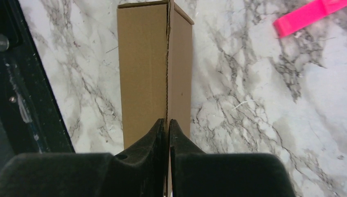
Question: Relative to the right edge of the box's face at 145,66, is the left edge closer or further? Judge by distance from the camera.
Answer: further

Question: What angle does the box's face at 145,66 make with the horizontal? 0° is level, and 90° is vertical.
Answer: 7 degrees

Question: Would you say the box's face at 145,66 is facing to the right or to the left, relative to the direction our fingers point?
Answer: left

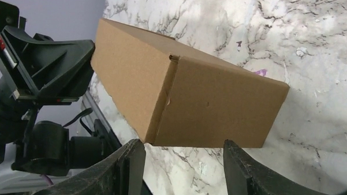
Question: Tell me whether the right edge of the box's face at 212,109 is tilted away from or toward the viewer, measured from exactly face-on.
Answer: away

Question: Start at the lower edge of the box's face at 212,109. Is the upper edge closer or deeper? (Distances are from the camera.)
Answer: closer

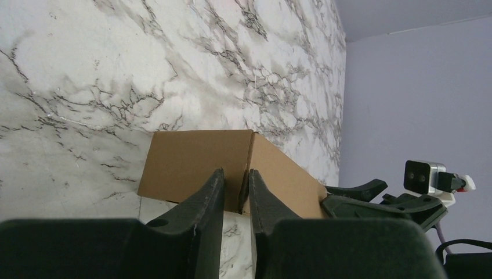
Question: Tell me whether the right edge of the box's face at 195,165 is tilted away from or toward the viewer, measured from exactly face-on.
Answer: toward

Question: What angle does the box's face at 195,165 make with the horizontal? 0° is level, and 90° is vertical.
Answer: 90 degrees

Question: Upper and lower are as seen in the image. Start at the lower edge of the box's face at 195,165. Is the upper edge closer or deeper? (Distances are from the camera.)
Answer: deeper

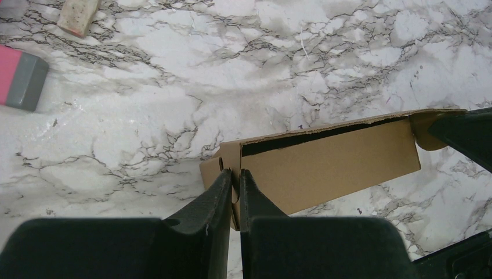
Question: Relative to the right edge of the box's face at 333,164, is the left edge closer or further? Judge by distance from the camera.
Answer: closer

